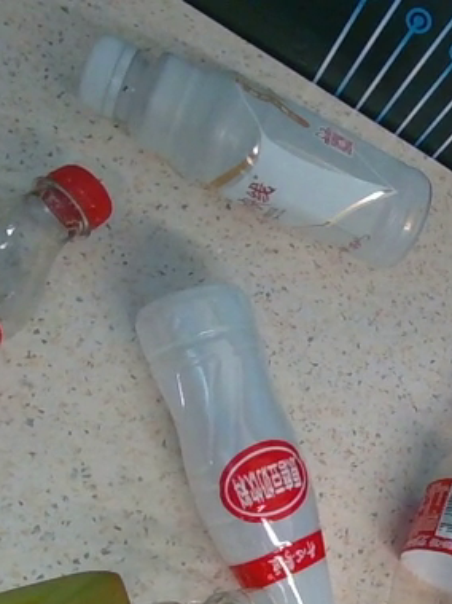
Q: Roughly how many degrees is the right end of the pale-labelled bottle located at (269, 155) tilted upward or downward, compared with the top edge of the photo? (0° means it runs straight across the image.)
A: 26 deg downward.
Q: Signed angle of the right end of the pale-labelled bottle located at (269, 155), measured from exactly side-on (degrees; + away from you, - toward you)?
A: 4
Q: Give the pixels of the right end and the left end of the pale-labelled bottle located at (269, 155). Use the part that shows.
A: (422, 230) and (84, 64)
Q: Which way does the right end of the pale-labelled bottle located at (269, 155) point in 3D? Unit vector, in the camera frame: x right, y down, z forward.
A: (0.93, 0.36, 0.08)
